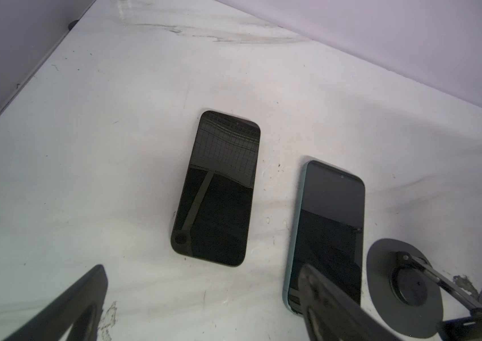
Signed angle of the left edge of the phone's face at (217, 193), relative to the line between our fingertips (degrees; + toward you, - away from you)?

8

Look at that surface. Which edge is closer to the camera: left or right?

left

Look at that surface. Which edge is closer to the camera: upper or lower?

lower

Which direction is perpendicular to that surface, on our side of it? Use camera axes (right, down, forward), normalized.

[0.32, -0.31, -0.90]

